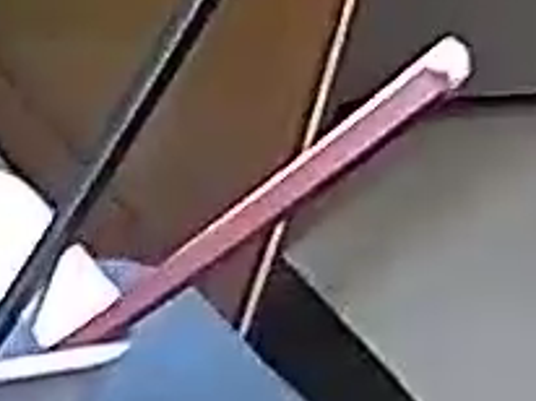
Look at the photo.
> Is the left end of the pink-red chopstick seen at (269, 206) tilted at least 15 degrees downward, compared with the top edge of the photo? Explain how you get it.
Ends: left (63, 355); right (467, 50)
Result: Yes
